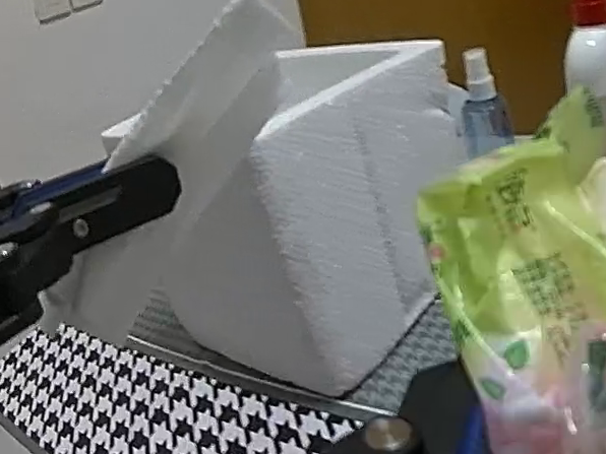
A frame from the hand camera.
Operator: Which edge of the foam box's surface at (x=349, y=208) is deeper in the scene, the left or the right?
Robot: right
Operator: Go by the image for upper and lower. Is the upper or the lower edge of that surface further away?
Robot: lower
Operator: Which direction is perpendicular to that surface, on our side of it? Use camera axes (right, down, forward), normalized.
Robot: (0.68, 0.13, -0.72)
